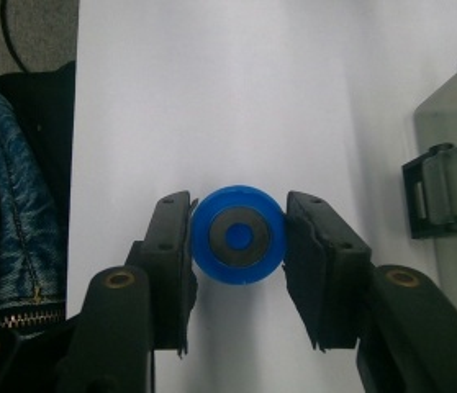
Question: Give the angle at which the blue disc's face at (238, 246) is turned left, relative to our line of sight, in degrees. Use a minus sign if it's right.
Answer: -1

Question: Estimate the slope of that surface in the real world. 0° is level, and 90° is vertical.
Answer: 14 degrees

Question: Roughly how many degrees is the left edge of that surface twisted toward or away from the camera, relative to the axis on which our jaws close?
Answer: 4 degrees away from the camera

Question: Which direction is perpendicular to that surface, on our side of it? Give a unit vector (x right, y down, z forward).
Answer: x=0.00, y=0.03, z=-1.00

